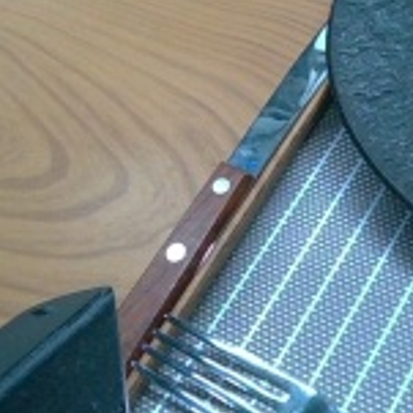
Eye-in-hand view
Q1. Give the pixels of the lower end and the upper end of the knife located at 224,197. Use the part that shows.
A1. 107,359 and 339,39

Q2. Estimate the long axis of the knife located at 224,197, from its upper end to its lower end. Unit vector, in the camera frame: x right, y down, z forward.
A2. (-0.56, 0.78, -0.29)

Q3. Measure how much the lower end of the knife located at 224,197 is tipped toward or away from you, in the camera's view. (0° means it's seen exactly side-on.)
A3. Toward me by 21°

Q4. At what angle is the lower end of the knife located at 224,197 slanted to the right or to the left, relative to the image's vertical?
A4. To the left by 36°

